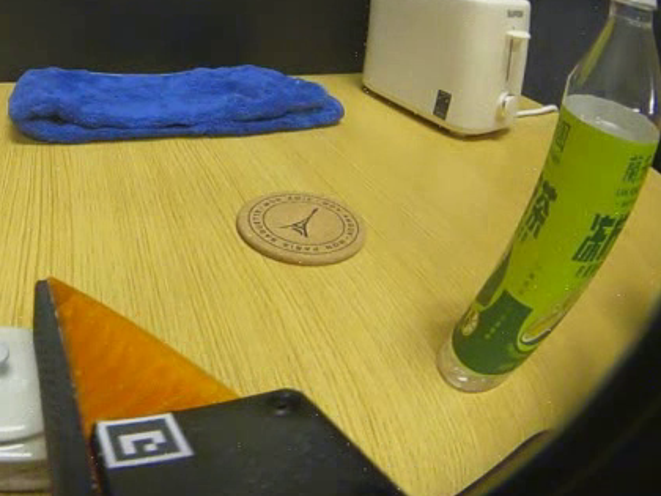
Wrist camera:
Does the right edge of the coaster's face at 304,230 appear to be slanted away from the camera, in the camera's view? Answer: yes
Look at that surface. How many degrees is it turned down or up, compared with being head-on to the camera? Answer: up by 57 deg
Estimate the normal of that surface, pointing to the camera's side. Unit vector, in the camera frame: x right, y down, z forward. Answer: x=0.21, y=-0.80, z=-0.56
